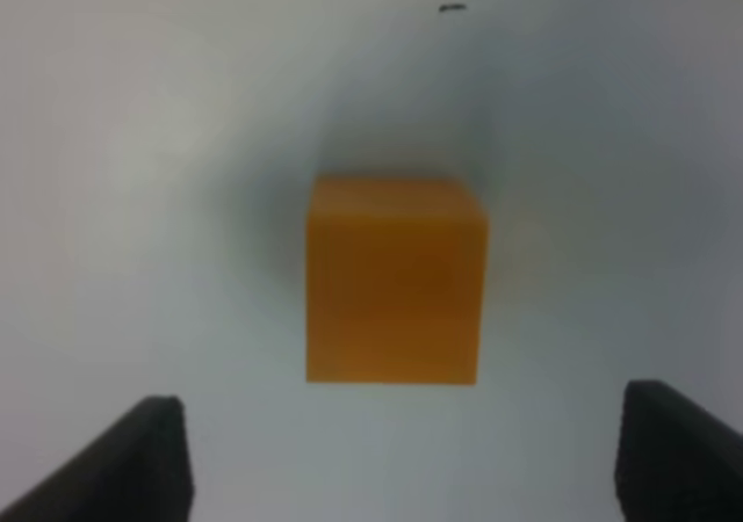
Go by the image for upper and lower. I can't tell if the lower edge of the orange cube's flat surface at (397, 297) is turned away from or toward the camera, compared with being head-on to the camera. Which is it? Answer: away from the camera
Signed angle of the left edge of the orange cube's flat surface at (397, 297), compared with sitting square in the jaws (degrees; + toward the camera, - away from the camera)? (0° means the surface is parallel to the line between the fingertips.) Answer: 1
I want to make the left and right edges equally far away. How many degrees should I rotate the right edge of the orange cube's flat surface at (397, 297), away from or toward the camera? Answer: turn it 4 deg toward the camera
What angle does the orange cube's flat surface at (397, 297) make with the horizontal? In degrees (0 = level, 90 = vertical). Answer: 1 deg
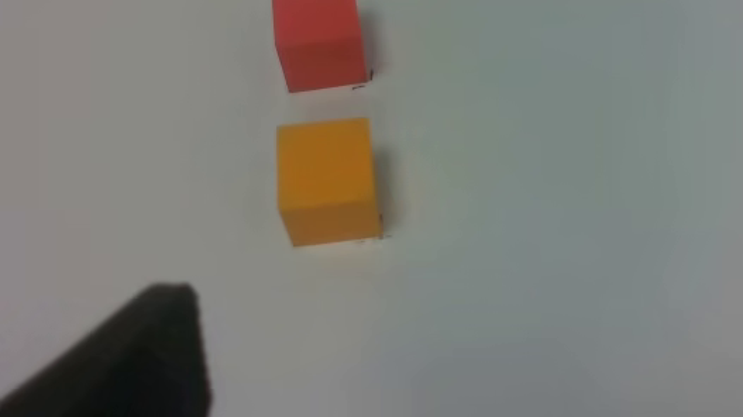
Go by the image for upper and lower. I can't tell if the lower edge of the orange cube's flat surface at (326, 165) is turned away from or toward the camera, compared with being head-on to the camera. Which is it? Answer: toward the camera
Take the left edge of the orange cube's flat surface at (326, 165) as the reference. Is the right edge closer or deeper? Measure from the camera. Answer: closer
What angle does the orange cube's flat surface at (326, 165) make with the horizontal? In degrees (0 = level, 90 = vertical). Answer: 3 deg
